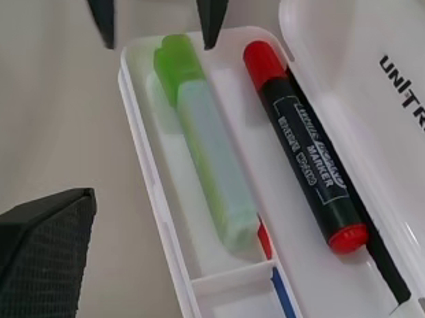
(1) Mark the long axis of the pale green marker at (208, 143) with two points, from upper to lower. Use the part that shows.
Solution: (166, 37) and (248, 247)
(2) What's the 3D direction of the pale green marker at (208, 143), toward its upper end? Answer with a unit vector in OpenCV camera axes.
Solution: (-0.32, -0.84, 0.44)
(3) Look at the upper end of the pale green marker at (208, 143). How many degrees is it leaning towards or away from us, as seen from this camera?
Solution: 29 degrees away
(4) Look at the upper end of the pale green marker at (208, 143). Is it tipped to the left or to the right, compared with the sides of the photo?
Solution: left
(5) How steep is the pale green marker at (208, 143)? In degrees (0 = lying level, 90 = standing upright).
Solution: 7 degrees
